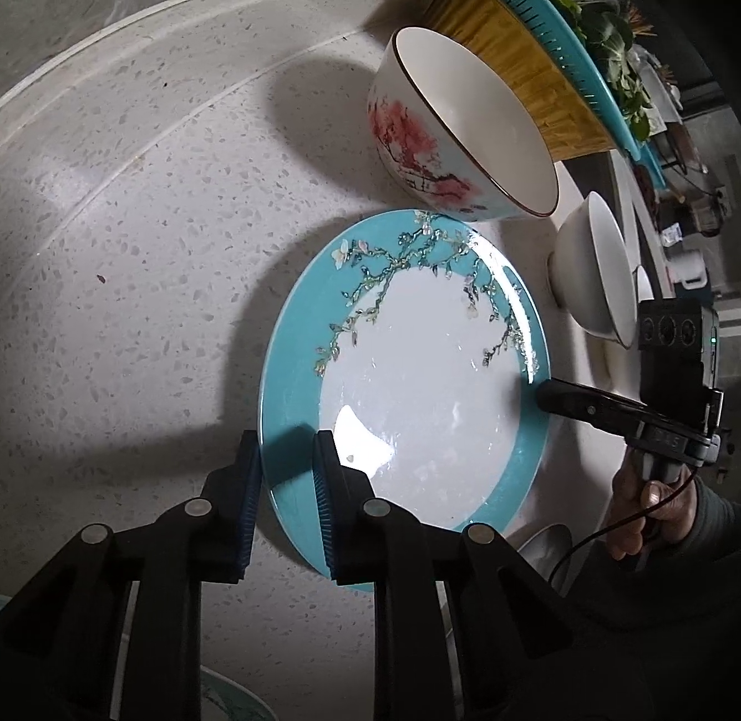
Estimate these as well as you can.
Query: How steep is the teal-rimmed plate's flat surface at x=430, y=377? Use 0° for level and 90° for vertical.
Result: 1°
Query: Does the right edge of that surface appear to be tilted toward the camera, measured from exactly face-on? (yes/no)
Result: no
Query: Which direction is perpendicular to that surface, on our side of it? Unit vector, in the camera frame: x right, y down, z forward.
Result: x=0.52, y=-0.01, z=-0.85
